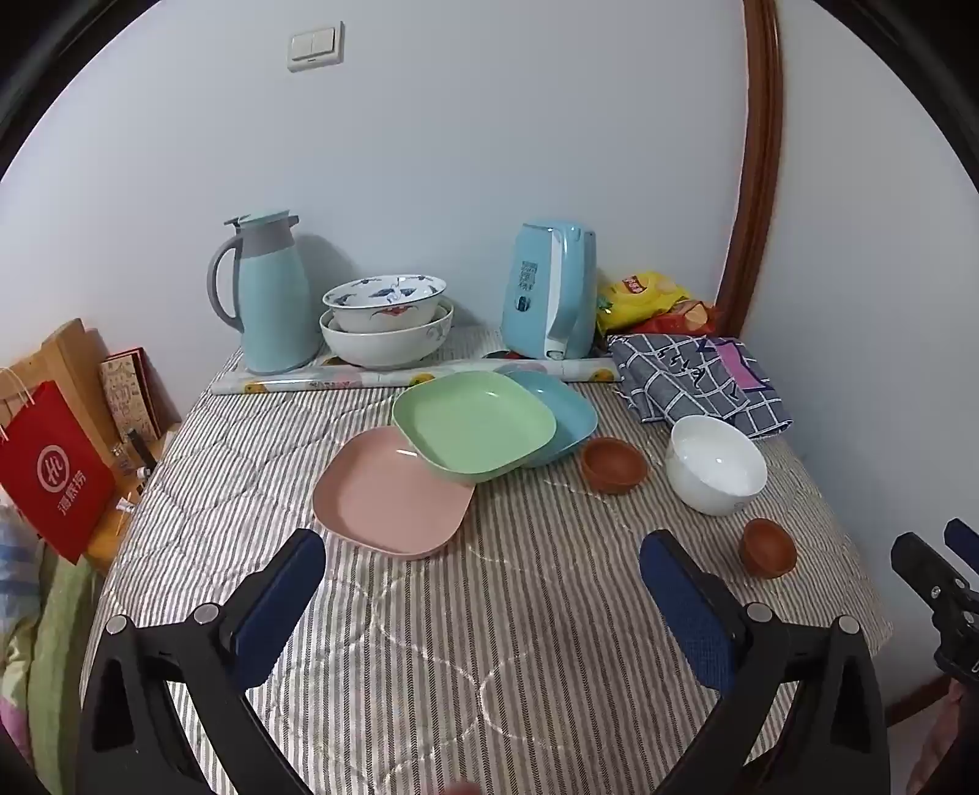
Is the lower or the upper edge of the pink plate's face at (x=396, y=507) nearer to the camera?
lower
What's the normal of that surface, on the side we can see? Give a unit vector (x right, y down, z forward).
x=0.02, y=-0.77, z=-0.64
